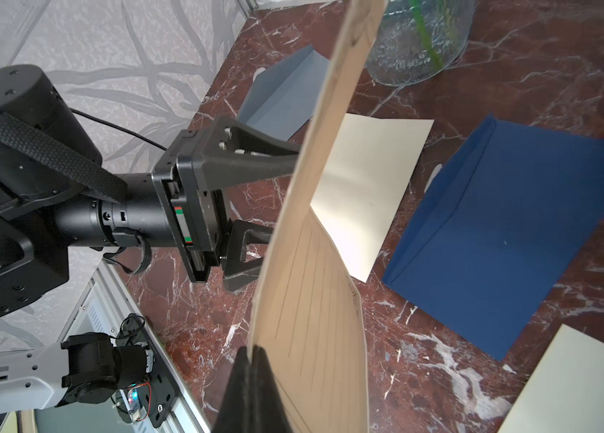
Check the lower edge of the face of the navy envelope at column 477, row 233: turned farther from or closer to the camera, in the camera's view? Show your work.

Normal (right, down, forward): x=-0.36, y=-0.32, z=-0.88
Result: closer

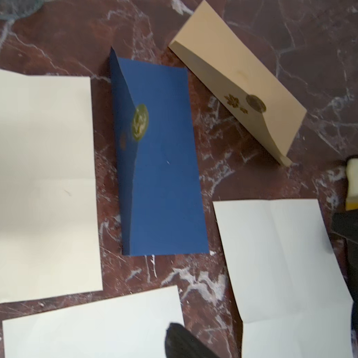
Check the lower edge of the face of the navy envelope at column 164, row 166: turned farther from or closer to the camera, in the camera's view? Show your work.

Normal (right, down, forward): x=0.66, y=-0.24, z=-0.71
Result: closer

